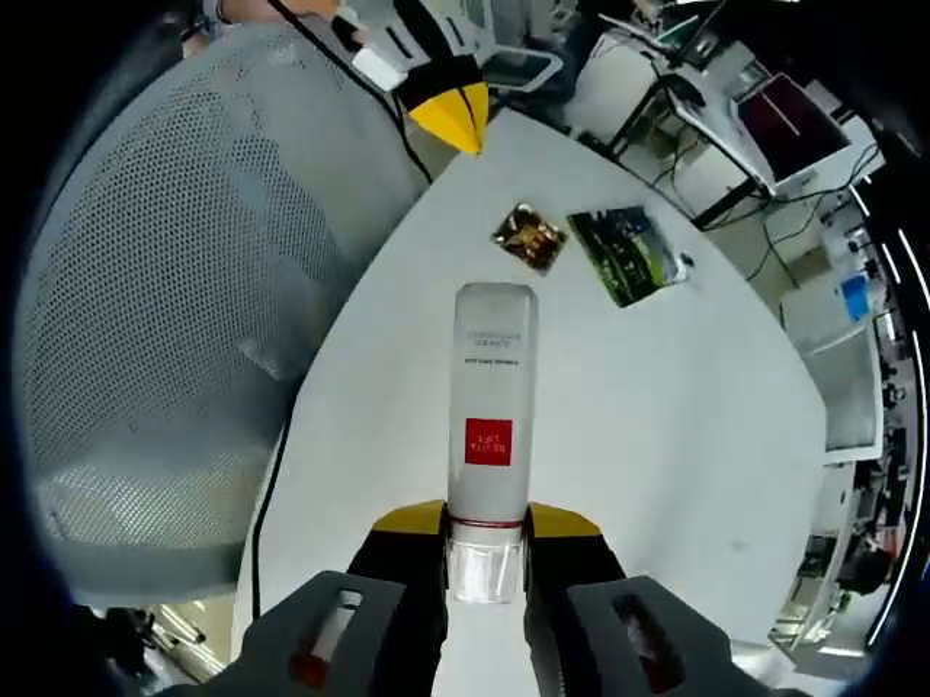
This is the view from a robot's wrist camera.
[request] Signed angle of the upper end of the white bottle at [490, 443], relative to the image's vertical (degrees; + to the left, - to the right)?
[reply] -3
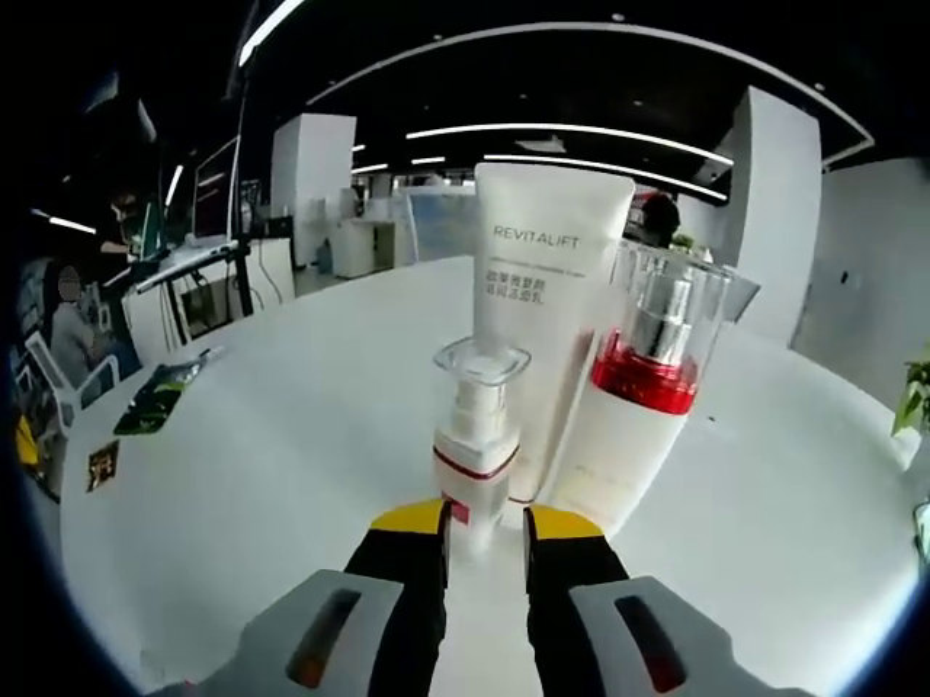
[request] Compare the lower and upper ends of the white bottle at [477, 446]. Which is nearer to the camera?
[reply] the upper end
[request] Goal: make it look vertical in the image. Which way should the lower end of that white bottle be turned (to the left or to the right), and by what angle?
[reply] turn it 2 degrees to the right
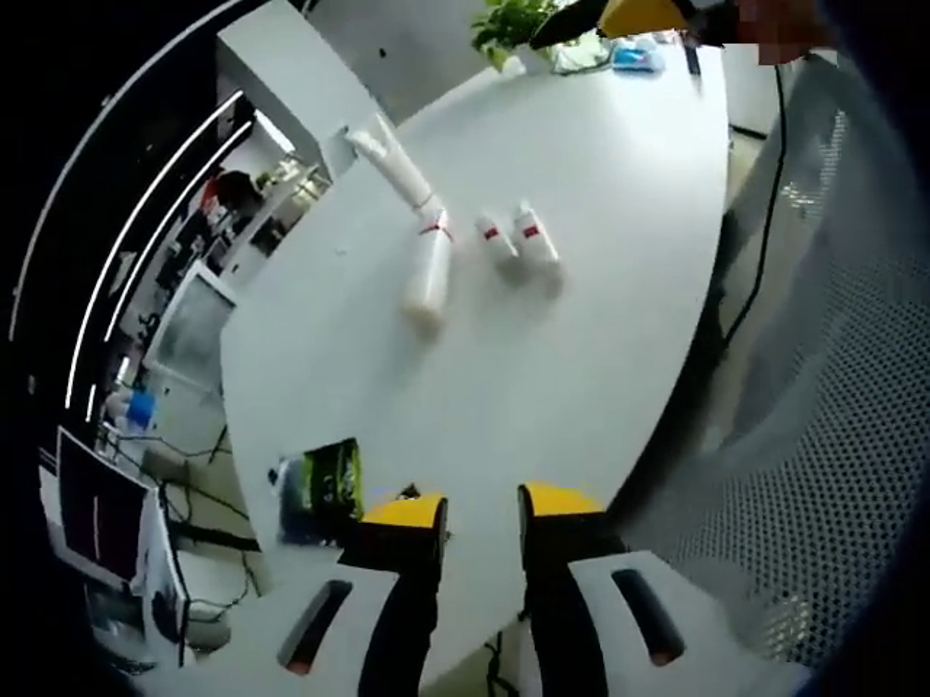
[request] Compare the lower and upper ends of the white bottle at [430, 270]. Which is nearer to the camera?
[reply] the lower end
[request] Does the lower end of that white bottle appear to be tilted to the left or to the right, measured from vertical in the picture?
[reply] to the left
